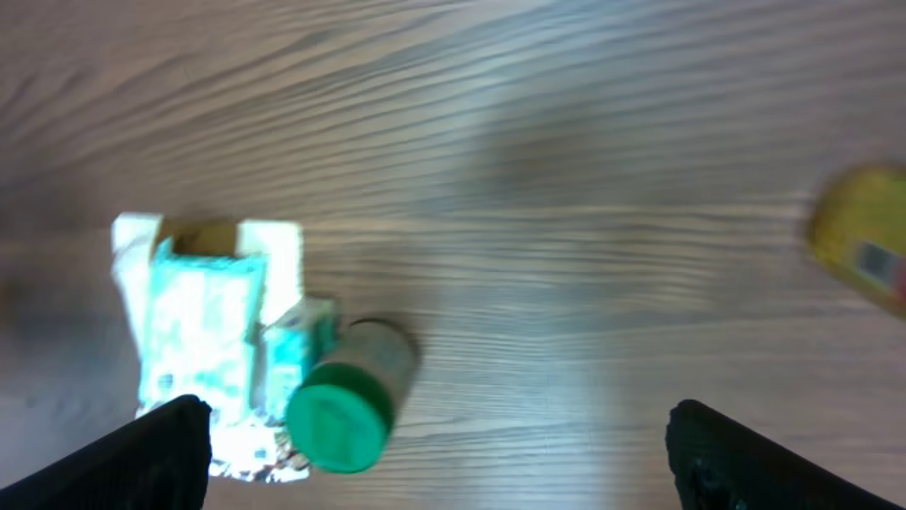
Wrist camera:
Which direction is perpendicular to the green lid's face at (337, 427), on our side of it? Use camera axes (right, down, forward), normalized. [-0.19, 0.31, -0.93]
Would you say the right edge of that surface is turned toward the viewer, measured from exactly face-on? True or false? true
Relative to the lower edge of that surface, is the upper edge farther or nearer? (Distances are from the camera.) nearer
